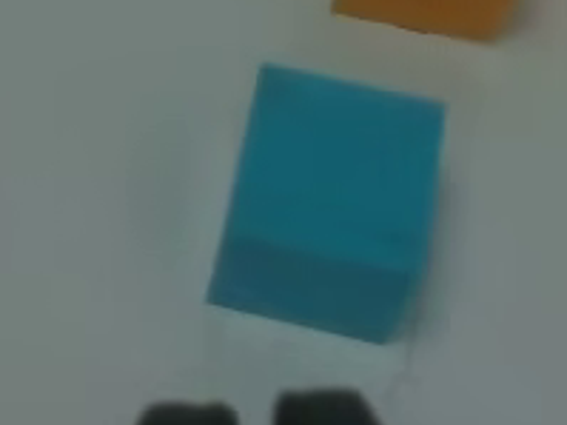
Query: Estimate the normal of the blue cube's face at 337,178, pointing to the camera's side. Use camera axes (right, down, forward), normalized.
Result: [0.17, -0.36, -0.92]
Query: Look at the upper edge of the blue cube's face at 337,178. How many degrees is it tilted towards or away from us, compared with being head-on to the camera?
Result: away by 23 deg
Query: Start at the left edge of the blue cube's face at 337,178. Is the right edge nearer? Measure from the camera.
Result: no
